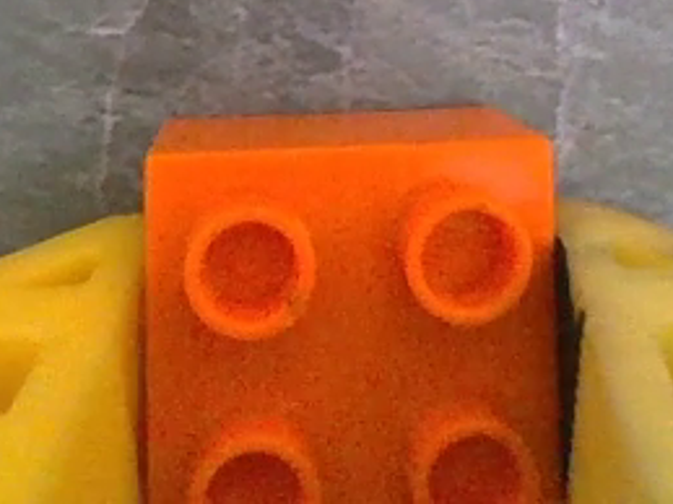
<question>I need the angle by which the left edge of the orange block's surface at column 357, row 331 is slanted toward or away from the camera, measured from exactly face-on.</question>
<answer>Toward the camera by 6°.</answer>
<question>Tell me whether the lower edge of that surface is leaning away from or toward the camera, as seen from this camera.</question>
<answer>Away from the camera.</answer>
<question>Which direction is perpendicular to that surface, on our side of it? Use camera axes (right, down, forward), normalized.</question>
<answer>x=0.07, y=0.25, z=-0.96</answer>
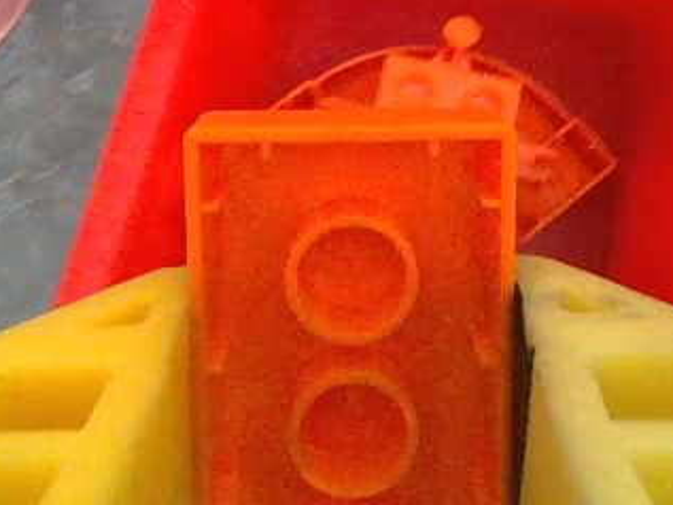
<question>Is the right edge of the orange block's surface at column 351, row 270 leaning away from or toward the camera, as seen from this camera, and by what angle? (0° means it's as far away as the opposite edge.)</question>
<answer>0°.</answer>
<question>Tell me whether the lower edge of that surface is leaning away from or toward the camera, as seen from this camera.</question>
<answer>Away from the camera.</answer>
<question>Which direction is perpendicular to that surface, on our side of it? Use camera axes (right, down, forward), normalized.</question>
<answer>x=-0.02, y=0.32, z=-0.95</answer>
